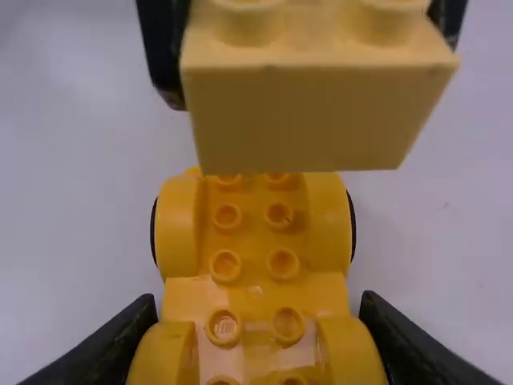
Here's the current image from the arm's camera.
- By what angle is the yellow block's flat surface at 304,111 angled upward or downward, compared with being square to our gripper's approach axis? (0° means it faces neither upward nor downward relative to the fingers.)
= 26 degrees downward.
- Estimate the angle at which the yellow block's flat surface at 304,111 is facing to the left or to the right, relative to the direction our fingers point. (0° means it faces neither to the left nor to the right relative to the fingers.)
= 2 degrees to the right.
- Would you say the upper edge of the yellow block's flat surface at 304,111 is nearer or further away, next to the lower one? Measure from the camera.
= Nearer.
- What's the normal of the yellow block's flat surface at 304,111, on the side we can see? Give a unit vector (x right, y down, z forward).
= [0.02, 0.78, -0.62]
